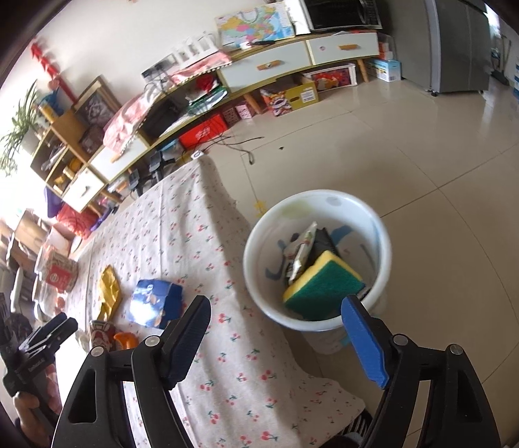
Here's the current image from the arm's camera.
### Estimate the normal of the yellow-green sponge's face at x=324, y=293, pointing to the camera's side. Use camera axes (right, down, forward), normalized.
x=-0.15, y=0.31, z=-0.94

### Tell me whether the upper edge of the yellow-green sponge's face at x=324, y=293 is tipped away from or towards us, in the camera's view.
Towards.

